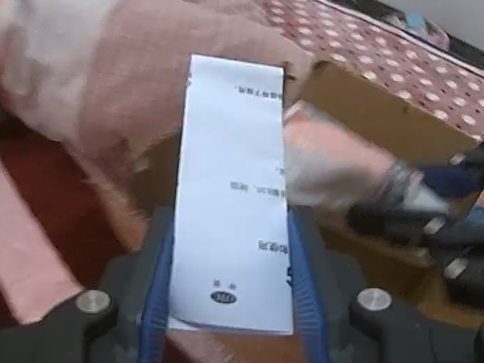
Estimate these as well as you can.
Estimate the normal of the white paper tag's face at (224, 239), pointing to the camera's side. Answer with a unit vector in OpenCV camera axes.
(0.21, -0.51, -0.83)
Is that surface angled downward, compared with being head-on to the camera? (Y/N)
N
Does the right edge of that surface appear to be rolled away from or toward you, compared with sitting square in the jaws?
away
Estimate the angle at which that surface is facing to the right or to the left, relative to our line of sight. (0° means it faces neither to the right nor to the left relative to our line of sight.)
11 deg right
